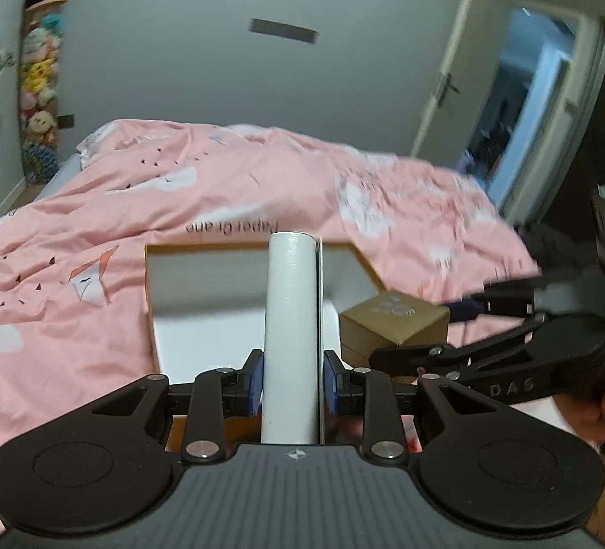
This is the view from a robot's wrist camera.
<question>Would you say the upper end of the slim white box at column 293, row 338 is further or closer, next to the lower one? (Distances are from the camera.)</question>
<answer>Further</answer>
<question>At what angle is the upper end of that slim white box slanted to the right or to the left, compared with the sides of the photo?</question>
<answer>To the right by 1 deg</answer>
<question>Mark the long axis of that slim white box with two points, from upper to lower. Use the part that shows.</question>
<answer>column 295, row 231 and column 291, row 444</answer>
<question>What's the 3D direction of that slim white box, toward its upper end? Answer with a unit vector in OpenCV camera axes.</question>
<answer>(0.00, -0.84, 0.54)</answer>
